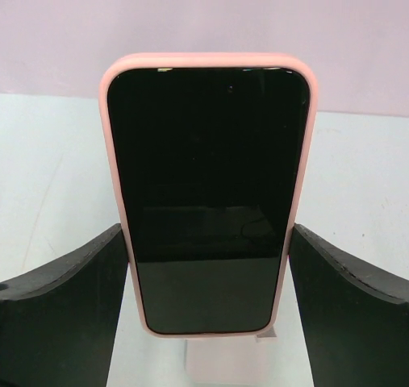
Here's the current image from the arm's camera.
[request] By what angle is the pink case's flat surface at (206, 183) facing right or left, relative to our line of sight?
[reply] 2° right
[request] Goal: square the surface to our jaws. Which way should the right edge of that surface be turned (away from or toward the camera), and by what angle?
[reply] Turn it 3° toward the camera
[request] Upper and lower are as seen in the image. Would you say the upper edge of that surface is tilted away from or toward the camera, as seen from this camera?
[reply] Toward the camera
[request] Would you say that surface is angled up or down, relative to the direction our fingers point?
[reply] Up
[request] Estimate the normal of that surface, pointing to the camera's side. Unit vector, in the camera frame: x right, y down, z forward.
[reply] x=0.03, y=0.51, z=-0.86
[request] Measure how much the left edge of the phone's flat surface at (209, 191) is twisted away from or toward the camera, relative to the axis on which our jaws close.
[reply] 3° toward the camera
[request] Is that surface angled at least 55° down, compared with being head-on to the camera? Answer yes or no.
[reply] No
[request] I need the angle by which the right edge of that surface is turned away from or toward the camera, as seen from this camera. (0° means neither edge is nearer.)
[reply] 3° away from the camera
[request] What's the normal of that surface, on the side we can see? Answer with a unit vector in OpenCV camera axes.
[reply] x=0.03, y=0.51, z=-0.86
